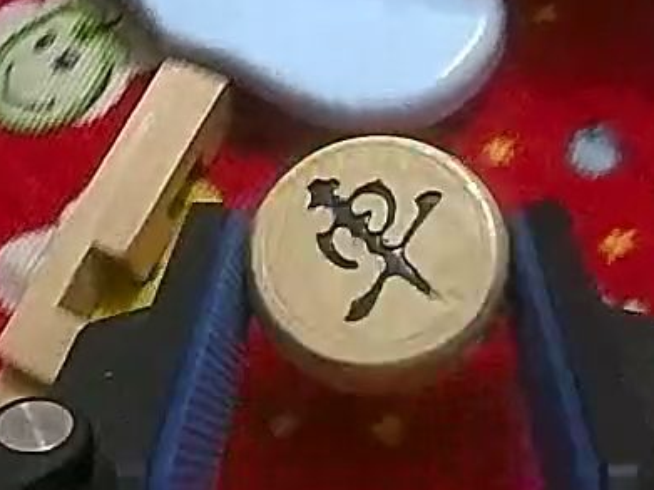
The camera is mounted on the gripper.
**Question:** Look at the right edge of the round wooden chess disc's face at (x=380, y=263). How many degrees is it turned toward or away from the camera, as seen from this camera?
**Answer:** toward the camera by 5°

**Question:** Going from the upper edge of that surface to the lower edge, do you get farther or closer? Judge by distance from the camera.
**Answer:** closer

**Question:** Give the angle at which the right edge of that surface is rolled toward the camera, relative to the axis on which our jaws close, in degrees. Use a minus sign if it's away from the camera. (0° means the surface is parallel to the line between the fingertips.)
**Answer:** 5

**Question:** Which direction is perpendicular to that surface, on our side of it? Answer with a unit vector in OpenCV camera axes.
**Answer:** x=-0.12, y=-0.42, z=-0.90

